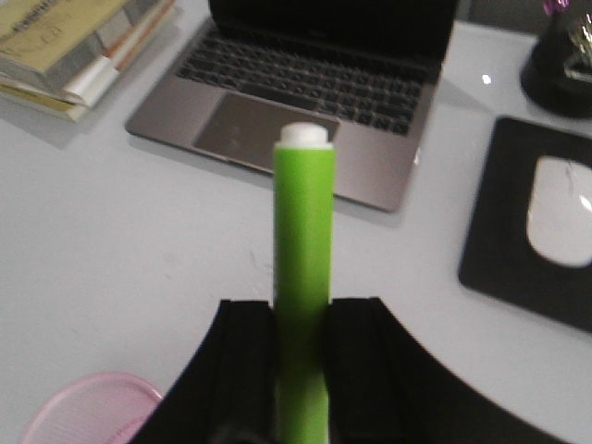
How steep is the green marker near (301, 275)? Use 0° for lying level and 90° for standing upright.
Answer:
45 degrees.
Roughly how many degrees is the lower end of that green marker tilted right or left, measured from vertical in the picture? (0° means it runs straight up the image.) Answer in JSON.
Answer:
{"direction": "left", "degrees": 1}
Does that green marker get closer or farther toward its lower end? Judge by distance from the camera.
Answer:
Farther.
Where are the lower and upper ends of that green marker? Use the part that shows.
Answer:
(299, 443) and (303, 123)
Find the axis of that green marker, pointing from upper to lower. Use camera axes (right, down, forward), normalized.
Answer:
[-0.01, 0.97, 0.24]
